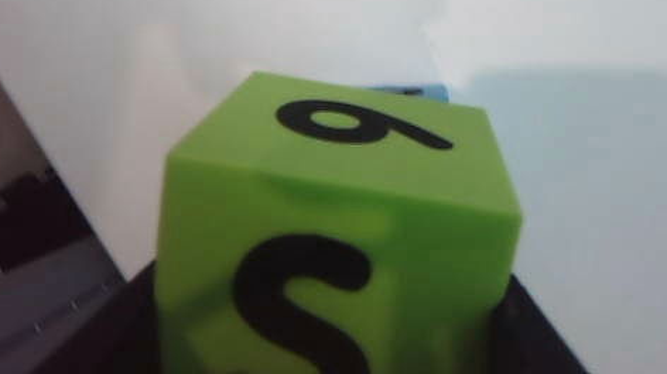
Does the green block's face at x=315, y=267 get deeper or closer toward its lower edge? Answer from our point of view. Deeper.
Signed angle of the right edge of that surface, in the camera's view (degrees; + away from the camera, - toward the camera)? -9
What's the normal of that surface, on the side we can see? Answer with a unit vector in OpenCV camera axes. [-0.12, 0.37, -0.92]
